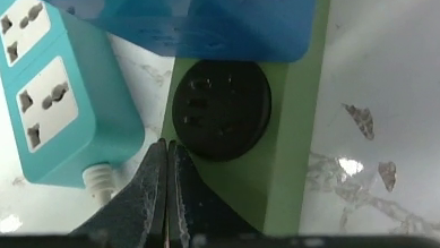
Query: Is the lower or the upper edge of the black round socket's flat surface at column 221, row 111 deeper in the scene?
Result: upper
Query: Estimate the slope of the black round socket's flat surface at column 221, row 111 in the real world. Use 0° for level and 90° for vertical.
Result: 2°
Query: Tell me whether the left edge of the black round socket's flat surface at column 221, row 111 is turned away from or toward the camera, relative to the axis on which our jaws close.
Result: away
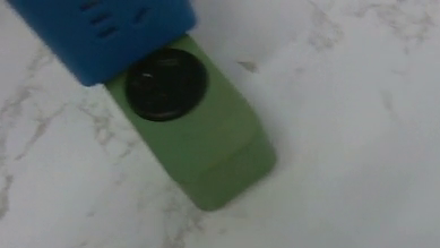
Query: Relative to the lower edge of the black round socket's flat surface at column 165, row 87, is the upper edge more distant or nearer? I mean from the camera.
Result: more distant
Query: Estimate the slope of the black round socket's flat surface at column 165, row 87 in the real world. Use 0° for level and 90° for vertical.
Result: 3°
